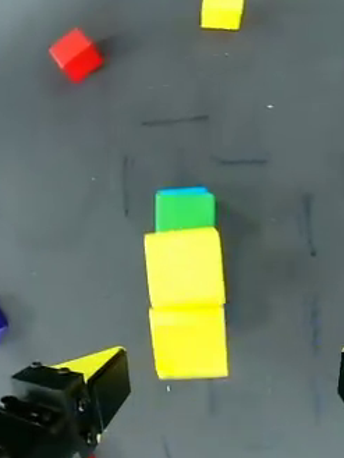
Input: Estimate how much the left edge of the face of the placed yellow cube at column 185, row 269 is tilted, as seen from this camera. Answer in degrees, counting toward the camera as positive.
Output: -6
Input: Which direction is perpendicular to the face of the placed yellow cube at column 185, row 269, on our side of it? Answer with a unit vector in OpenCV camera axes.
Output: (-0.15, -0.03, -0.99)
